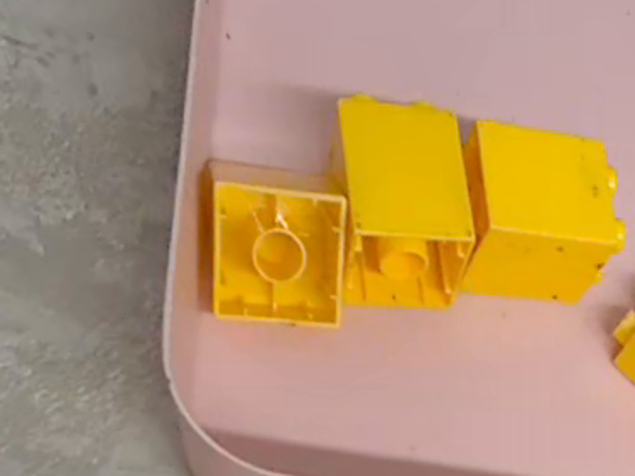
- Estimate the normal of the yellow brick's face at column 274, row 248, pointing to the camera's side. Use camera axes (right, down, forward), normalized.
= [0.22, 0.30, -0.93]
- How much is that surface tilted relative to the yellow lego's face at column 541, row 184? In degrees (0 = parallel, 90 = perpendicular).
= 51°
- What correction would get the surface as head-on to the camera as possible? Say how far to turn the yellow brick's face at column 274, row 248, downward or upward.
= turn it 18° up
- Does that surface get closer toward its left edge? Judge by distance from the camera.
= yep
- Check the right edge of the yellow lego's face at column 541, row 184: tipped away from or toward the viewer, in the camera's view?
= away
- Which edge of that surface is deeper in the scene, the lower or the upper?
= upper
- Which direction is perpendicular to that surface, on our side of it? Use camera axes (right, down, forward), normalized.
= [0.21, -0.55, -0.81]
